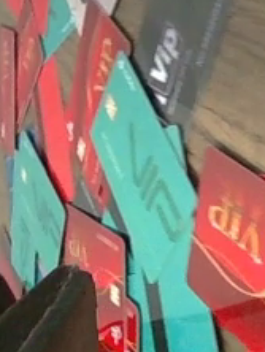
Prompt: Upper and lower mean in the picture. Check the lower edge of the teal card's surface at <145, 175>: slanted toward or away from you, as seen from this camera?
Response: Away from me

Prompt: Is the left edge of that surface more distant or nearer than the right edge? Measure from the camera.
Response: More distant

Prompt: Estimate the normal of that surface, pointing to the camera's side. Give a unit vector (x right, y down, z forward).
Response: [-0.90, 0.07, -0.43]

